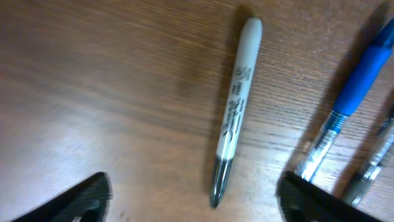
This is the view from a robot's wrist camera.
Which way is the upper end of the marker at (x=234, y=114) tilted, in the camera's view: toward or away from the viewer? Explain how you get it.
Ends: upper (x=254, y=18); lower (x=213, y=207)
Axis, lower to upper (right, down, forward): x=0.12, y=-0.90, z=-0.41
Result: toward
